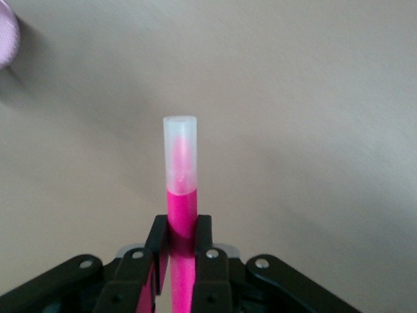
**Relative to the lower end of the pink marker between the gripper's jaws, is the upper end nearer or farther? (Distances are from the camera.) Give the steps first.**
Ends: upper (182, 116); lower (183, 312)
Axis, lower to upper (right, down, forward): [0.02, -0.95, -0.30]
Result: Nearer

